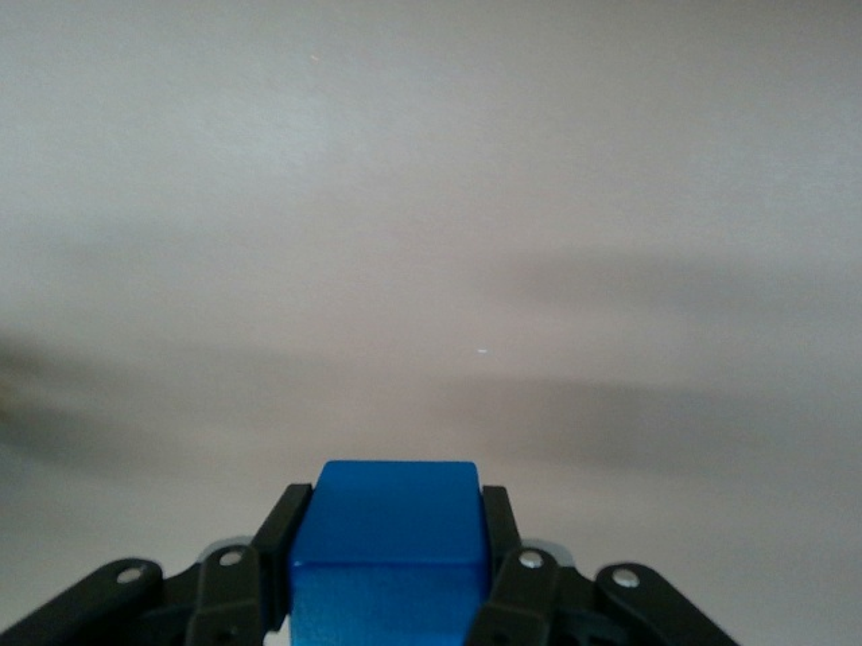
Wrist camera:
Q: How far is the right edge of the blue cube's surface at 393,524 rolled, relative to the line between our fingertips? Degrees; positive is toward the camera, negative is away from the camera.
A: 0
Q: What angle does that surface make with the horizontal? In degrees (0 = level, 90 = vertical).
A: 85 deg
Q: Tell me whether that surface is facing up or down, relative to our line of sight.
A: up
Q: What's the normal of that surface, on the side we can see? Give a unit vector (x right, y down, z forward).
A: [-0.01, -0.94, -0.34]
